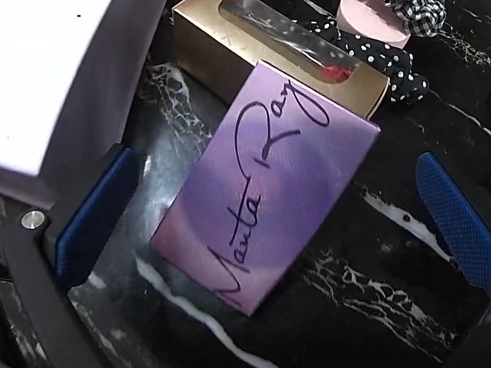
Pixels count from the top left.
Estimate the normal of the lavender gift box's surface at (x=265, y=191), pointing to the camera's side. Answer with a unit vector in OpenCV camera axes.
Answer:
[-0.28, 0.16, -0.95]
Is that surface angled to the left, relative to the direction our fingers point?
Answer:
Yes
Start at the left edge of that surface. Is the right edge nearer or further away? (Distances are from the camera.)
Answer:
Nearer
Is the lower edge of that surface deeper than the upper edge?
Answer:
Yes
